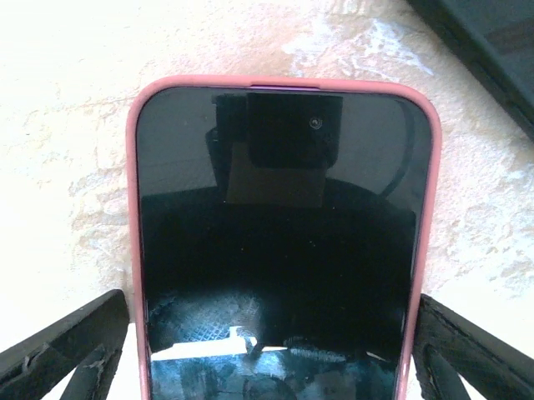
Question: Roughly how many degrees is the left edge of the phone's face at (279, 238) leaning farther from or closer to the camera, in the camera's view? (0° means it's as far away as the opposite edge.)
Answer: 3° closer

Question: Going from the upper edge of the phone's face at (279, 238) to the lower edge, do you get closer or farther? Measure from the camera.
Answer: farther

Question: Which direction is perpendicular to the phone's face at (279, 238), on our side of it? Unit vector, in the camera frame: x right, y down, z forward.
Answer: (0.01, 0.18, -0.98)

